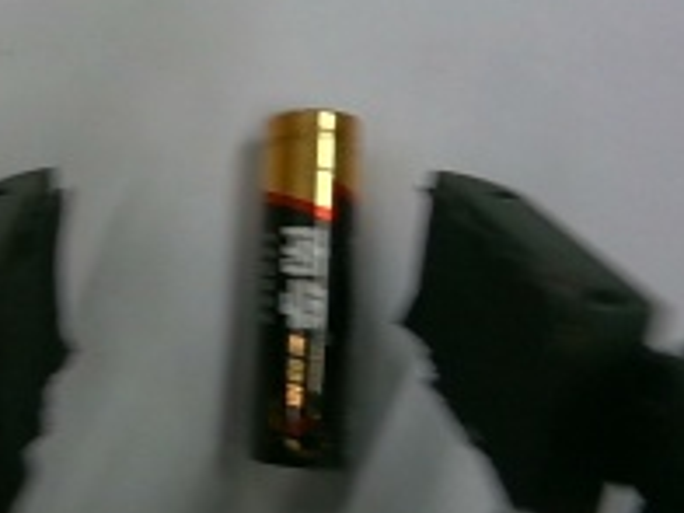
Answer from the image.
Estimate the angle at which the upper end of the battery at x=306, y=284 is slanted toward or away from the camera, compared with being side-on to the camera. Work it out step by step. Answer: Ends: upper x=315, y=109; lower x=296, y=466
Axis, lower to upper (right, down, forward): [0.05, -0.98, 0.17]
Result: Away by 8°.
